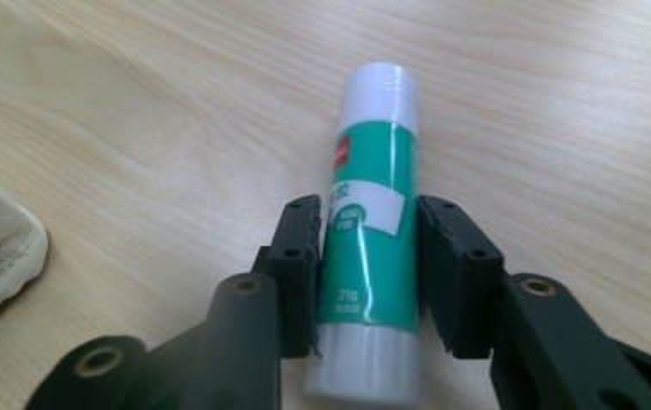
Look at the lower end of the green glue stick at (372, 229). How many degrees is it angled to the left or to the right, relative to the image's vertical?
To the left by 2°
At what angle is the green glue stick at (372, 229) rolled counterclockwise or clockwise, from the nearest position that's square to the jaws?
Clockwise by 6°
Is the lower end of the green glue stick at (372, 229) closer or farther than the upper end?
Closer
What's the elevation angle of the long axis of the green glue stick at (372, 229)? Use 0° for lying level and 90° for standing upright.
3°
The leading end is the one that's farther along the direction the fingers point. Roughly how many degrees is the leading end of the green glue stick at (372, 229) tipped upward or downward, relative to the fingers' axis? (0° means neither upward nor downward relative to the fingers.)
Upward by 46°
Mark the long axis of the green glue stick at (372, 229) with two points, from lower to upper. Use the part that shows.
(365, 404) and (378, 64)
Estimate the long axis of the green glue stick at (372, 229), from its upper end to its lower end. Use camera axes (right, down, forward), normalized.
(-0.09, 0.89, -0.45)
